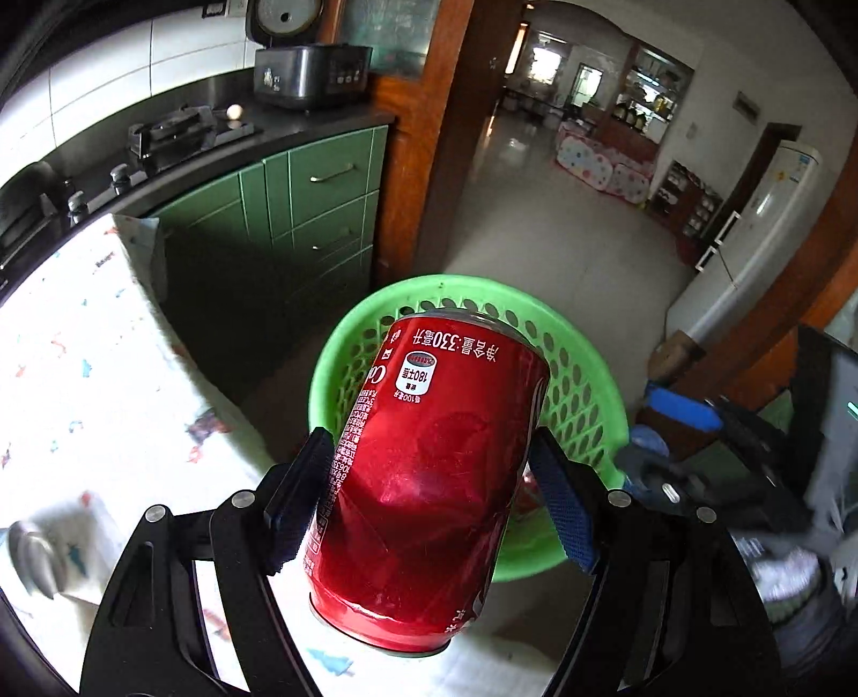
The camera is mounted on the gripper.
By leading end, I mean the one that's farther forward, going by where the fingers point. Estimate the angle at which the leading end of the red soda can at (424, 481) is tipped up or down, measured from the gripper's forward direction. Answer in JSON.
{"direction": "up", "degrees": 49}

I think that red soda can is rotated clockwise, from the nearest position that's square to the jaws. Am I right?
yep

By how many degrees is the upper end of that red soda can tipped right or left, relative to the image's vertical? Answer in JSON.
{"direction": "right", "degrees": 19}

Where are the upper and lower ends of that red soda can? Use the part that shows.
(477, 313) and (365, 643)

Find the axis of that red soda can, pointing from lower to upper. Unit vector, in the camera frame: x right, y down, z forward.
(0.31, -0.86, 0.41)

